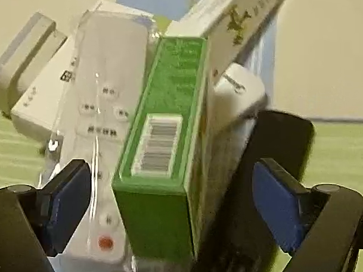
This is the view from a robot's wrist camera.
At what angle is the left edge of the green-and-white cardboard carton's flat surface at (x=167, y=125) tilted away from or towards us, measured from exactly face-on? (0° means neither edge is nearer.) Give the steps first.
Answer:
Normal (right, down, forward): (-0.07, -0.71, -0.70)
Result: 7° away from us.
